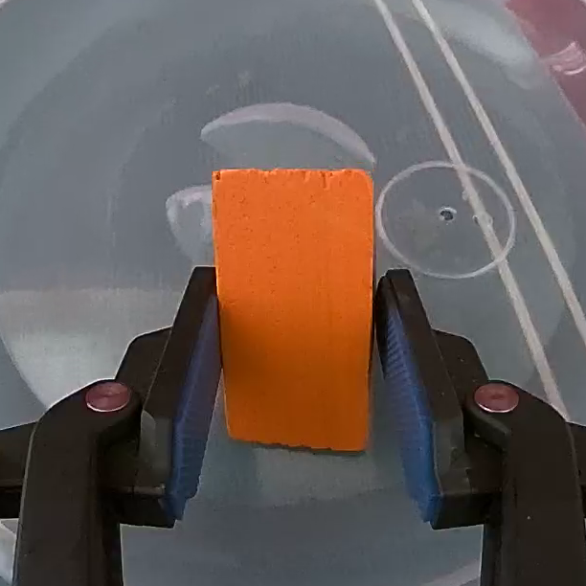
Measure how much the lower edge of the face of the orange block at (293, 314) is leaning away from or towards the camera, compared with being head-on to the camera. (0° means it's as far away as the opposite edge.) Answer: 25 degrees away.
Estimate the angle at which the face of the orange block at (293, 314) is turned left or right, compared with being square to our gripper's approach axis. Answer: 9 degrees left.
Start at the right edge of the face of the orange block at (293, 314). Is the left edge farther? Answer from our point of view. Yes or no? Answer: Yes.
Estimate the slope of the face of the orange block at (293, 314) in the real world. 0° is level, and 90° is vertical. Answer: 49 degrees.
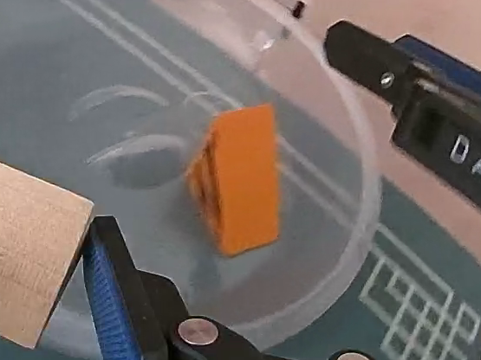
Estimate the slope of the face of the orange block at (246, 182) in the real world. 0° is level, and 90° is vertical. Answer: 42 degrees.
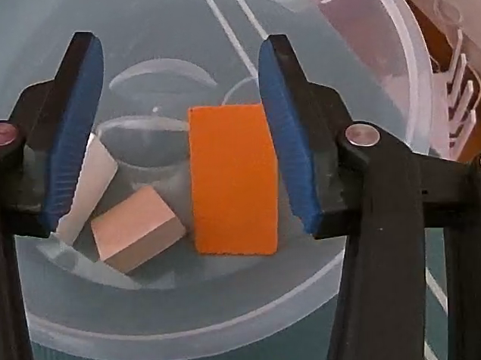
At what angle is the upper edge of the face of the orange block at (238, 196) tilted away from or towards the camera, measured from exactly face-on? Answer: 24 degrees towards.
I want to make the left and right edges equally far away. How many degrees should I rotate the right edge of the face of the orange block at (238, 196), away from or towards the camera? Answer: Turn it 1 degree away from the camera.
